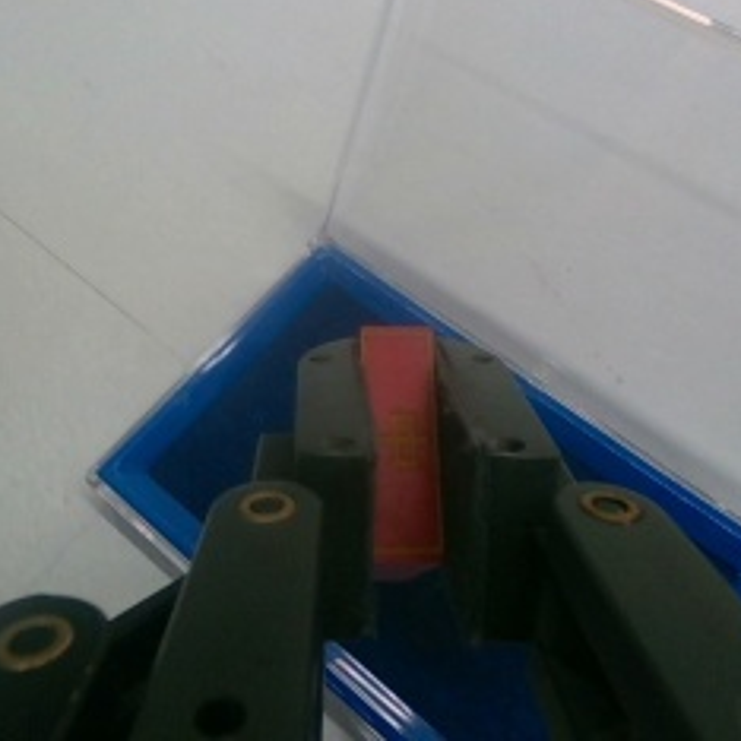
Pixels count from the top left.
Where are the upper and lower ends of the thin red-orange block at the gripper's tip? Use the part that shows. (x=397, y=325) and (x=417, y=577)
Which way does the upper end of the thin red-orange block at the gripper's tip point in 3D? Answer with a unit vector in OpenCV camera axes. x=-0.05, y=-0.89, z=0.46
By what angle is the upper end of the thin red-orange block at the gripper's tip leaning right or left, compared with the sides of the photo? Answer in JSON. {"direction": "left", "degrees": 4}
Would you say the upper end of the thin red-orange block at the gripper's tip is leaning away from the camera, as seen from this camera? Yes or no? yes
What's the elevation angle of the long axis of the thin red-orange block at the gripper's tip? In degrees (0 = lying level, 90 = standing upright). 3 degrees
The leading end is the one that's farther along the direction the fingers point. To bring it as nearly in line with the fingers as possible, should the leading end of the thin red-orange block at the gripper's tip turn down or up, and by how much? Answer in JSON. {"turn": "down", "degrees": 44}
